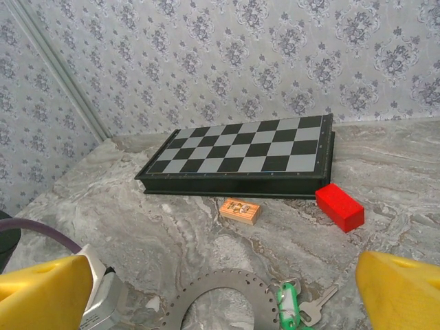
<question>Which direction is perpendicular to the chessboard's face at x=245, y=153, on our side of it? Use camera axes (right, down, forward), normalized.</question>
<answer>[-0.31, -0.78, -0.55]</answer>
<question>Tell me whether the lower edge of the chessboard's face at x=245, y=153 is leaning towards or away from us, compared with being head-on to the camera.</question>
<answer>Towards us</answer>
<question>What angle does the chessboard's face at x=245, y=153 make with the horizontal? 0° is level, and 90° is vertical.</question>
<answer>0 degrees</answer>
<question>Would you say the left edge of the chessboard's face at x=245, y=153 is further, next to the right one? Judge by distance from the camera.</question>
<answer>Yes</answer>
